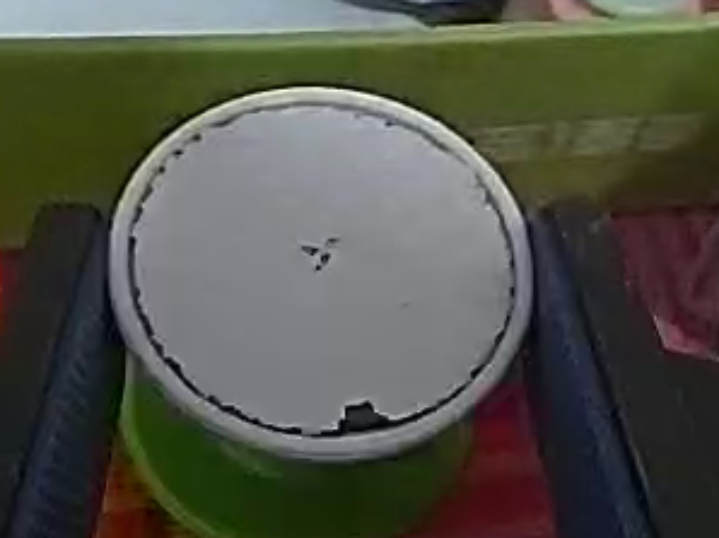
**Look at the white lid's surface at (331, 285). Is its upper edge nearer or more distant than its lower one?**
More distant

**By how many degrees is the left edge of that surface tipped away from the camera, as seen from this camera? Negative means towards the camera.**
-6

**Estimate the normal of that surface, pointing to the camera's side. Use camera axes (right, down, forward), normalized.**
x=0.11, y=-0.46, z=-0.88

